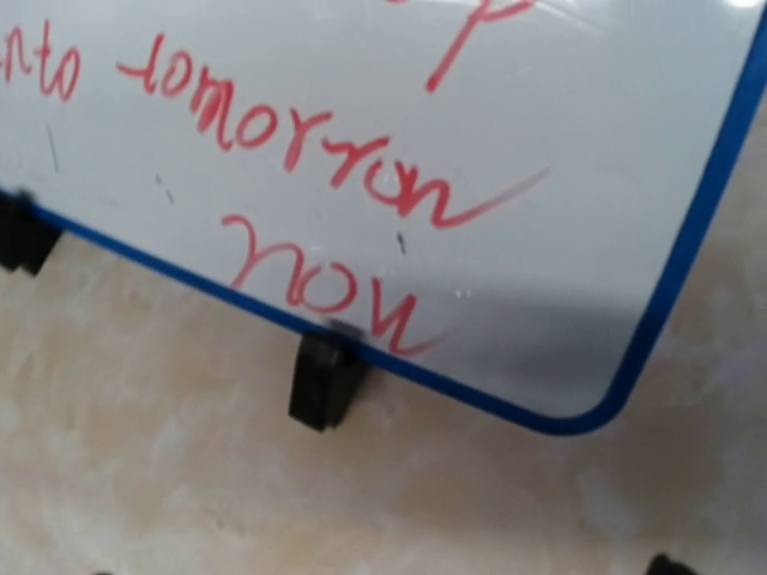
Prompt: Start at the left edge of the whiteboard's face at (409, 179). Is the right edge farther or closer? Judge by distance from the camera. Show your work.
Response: Normal (right, down, forward): [-0.39, 0.41, -0.82]
Result: closer

